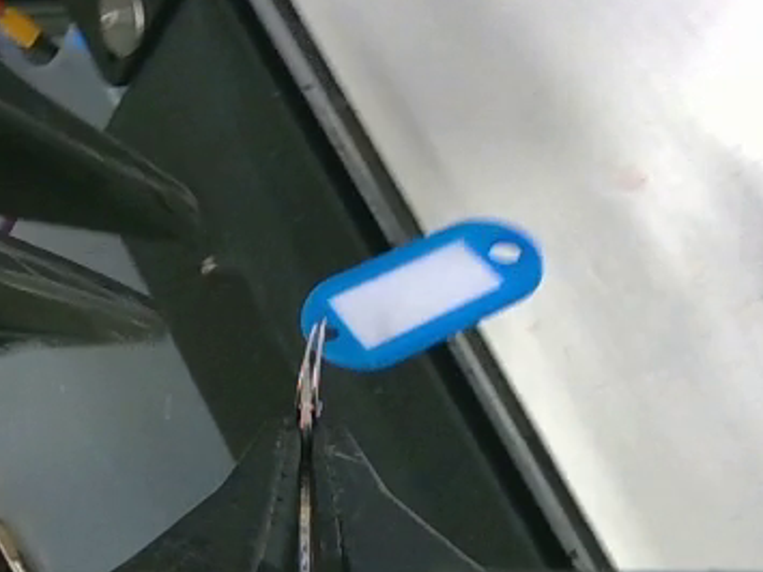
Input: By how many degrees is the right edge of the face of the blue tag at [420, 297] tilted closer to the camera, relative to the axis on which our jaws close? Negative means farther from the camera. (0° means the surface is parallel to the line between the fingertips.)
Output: 1
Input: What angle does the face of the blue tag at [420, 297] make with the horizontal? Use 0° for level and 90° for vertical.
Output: 65°
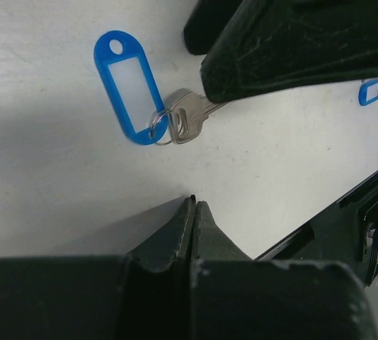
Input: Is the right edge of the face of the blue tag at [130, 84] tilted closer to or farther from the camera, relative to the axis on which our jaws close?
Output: farther
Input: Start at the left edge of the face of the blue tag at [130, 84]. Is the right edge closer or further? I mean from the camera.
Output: further
